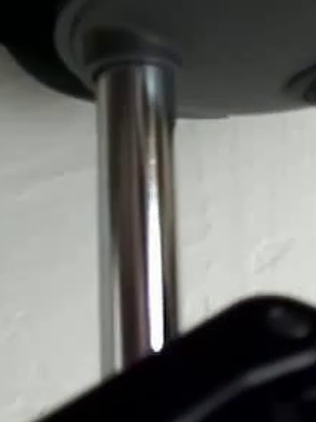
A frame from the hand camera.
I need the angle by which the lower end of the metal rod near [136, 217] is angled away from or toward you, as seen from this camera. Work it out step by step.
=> Ends: lower [139, 374]; upper [134, 63]
Axis, upper to lower (right, down, forward): [0.03, 0.94, -0.33]
Result: toward by 19°
